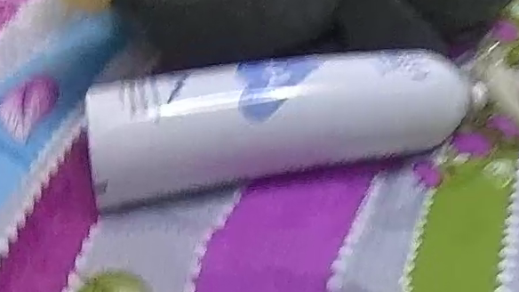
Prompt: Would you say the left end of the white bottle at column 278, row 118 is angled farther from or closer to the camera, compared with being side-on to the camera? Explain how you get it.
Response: Ends: left column 89, row 160; right column 472, row 90
Axis, right to left (right, down, forward): x=-0.95, y=0.16, z=-0.27
Result: closer to the camera

